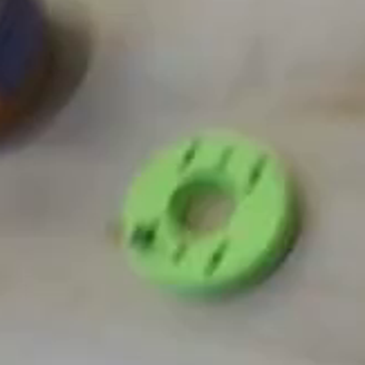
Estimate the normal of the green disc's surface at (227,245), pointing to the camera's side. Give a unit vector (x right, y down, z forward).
[-0.35, -0.47, -0.81]
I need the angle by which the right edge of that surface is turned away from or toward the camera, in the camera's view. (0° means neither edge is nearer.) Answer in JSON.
{"direction": "toward", "degrees": 20}
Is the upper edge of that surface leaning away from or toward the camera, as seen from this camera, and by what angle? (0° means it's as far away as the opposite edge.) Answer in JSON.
{"direction": "away", "degrees": 26}
